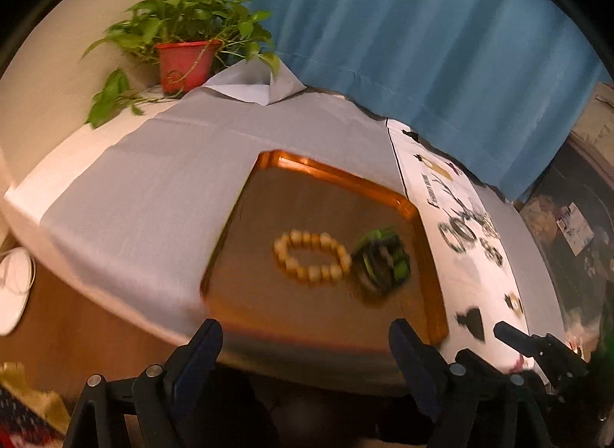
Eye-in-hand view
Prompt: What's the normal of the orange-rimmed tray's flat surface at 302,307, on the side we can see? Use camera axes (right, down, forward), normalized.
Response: (0.27, -0.66, -0.70)

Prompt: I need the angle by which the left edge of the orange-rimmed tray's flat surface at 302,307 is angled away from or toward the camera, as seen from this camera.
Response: 16 degrees toward

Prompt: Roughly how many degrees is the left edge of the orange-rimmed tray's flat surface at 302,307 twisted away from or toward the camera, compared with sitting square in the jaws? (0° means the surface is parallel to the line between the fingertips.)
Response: 15 degrees toward

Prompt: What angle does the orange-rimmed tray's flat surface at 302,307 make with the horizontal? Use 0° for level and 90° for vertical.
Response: 0 degrees

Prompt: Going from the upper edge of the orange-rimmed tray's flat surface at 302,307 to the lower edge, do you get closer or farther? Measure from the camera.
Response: Closer

